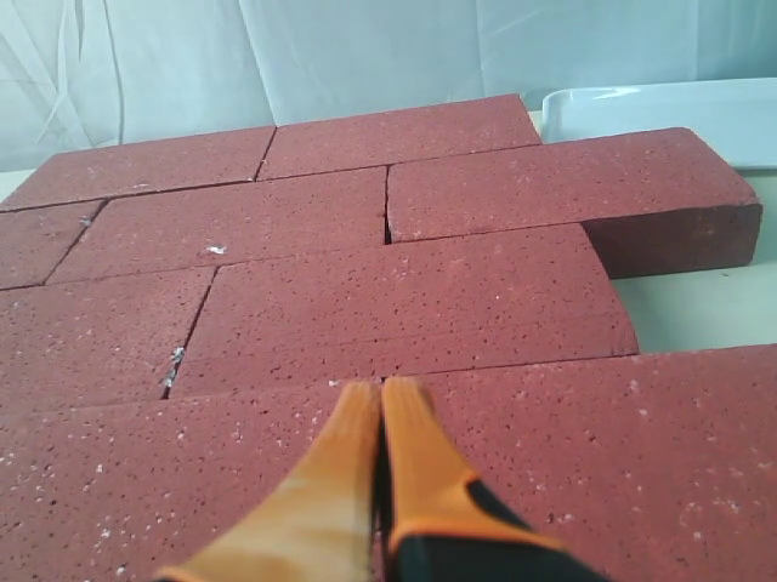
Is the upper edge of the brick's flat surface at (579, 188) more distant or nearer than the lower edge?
more distant
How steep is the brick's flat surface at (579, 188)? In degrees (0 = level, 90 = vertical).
0 degrees
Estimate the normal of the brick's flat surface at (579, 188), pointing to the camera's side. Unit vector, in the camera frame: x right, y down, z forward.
x=-0.14, y=-0.78, z=-0.61
